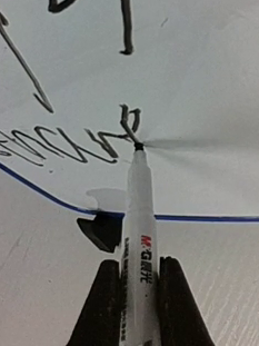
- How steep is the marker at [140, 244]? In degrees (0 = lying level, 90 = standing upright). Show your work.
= Ends: lower [139, 345]; upper [141, 142]
Axis, upper to lower (right, down, forward): (-0.03, 0.62, -0.79)
Up: (-0.60, -0.20, -0.77)
Result: 30°
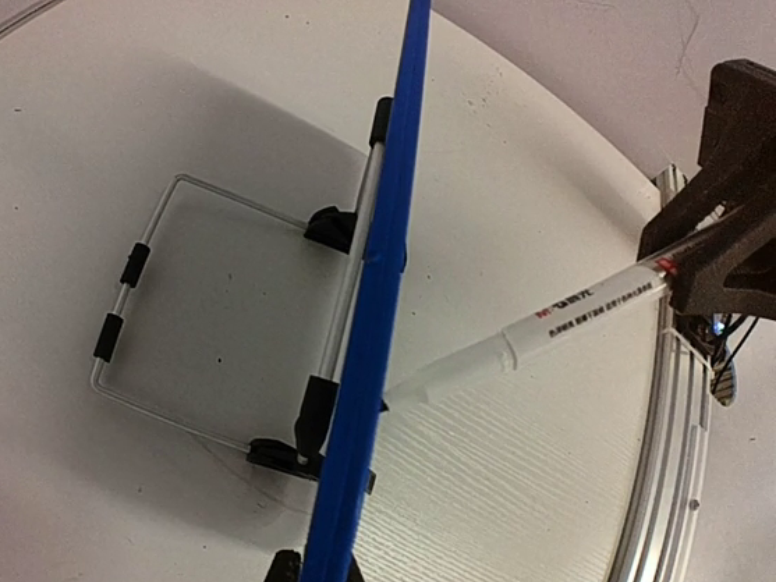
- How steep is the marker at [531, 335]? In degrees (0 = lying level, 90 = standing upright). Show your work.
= Ends: right [674, 262]; left [385, 401]
Axis, left to right (right, down, forward): (0.91, -0.39, 0.10)
Up: (0.40, -0.42, -0.82)
Result: 27°
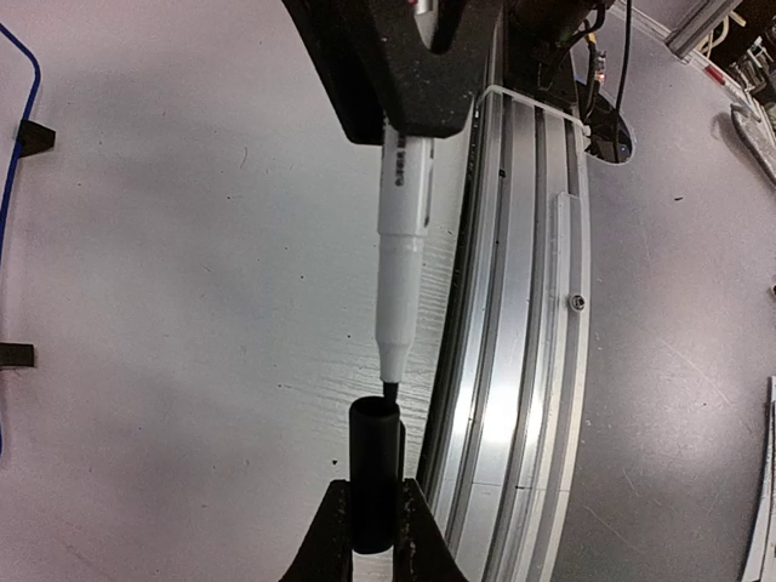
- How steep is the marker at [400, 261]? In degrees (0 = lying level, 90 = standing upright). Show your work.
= Ends: lower [389, 397]; upper [409, 125]
Axis, upper to lower (right, down, forward): (-0.07, 0.98, 0.20)
Up: (0.20, -0.28, -0.94)
Result: 28°
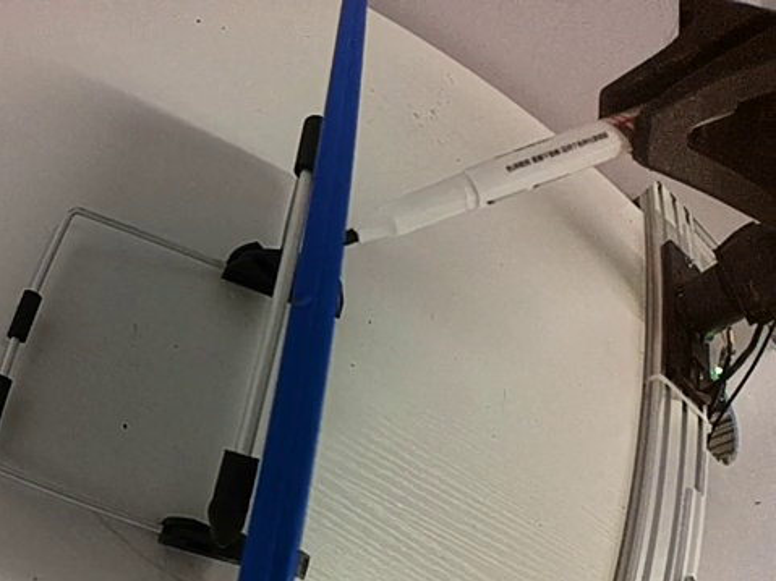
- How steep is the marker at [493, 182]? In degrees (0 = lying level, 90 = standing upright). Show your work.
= Ends: left [345, 240]; right [642, 129]
Axis, right to left (right, down, forward): (-0.92, 0.38, -0.08)
Up: (0.47, -0.49, -0.73)
Result: 34°
